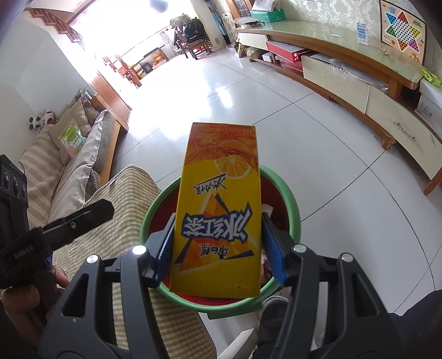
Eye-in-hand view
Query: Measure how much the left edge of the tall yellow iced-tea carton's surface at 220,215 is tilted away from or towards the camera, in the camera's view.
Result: towards by 2 deg
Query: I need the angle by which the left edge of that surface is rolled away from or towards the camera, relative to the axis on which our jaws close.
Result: towards by 2 deg
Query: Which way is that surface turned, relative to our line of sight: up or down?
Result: up
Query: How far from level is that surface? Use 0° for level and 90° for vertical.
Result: 26 deg
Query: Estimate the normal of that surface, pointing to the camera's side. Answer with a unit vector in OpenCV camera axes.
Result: x=0.04, y=-0.43, z=-0.90
